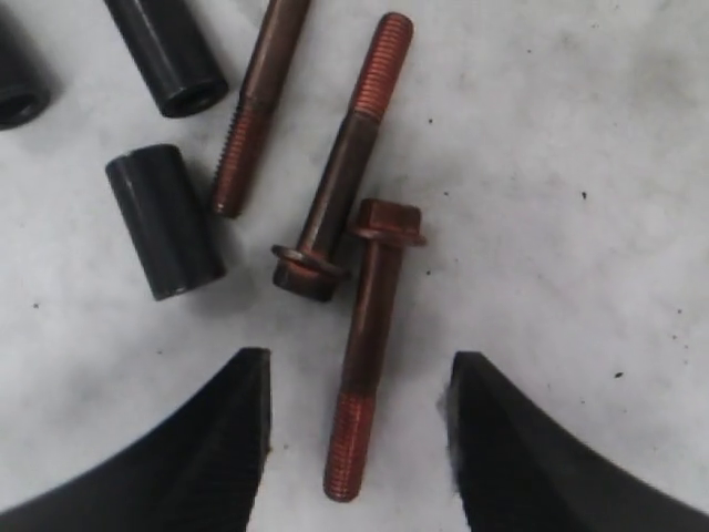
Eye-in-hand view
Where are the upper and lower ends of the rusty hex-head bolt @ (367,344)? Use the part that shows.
(393,202) and (339,501)
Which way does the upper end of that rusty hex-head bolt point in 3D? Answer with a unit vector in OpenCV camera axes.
[0.17, -0.98, -0.11]
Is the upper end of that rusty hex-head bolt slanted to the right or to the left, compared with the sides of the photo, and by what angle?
right by 10 degrees
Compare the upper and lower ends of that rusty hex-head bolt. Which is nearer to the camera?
upper
